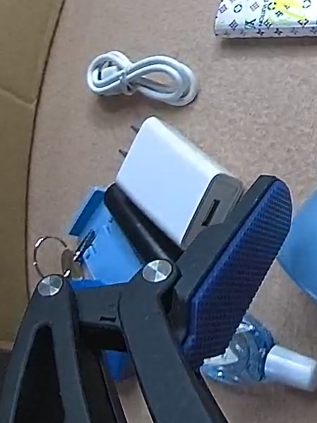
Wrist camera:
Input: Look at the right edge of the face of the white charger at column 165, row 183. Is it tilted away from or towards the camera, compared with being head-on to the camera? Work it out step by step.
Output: Normal (right, down, forward): [-0.66, -0.14, -0.74]
Result: towards the camera
